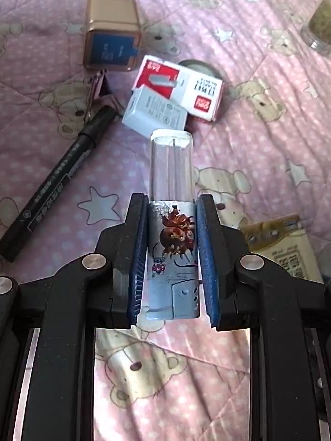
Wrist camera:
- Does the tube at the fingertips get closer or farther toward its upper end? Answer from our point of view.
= Farther.
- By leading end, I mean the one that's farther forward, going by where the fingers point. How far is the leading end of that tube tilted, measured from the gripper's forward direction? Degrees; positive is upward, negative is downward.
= 40
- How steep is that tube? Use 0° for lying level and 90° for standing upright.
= 2°.
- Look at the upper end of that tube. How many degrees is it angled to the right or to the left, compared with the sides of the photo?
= 0°.
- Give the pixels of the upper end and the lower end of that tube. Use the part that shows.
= [171, 129] and [173, 320]
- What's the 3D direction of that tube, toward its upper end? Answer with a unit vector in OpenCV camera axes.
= (0.00, -0.96, 0.29)
